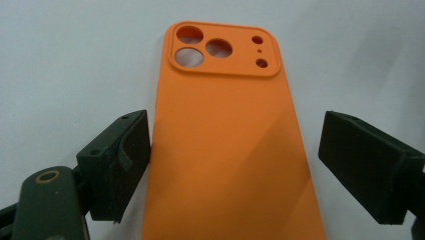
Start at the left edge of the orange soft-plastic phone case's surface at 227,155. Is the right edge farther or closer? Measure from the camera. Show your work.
Normal (right, down, forward): (0.11, -0.46, -0.88)
Result: Farther.
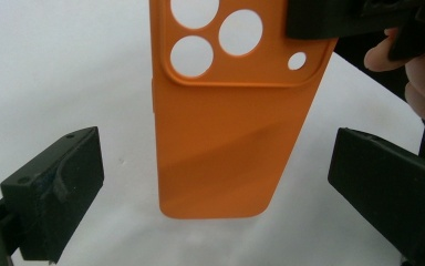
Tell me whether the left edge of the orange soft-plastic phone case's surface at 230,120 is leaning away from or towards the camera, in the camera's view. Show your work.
Normal (right, down, forward): (0.14, 0.63, -0.76)
Result: Towards the camera.
